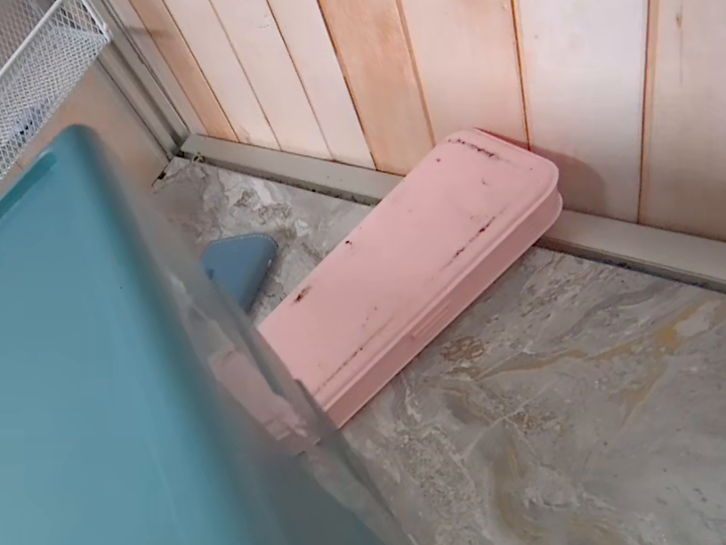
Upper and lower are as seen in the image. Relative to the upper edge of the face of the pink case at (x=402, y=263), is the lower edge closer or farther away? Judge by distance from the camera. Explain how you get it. Normal (right, down, forward): x=-0.40, y=-0.63, z=-0.66
Result: closer
